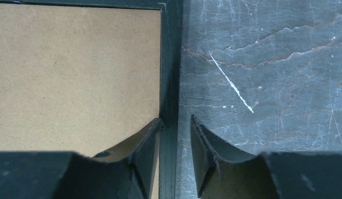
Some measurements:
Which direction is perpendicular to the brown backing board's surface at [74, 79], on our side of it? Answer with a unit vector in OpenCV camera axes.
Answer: (-0.02, 0.32, -0.95)
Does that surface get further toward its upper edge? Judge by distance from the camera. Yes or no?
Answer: No
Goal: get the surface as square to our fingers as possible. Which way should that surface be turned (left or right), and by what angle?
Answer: 0°
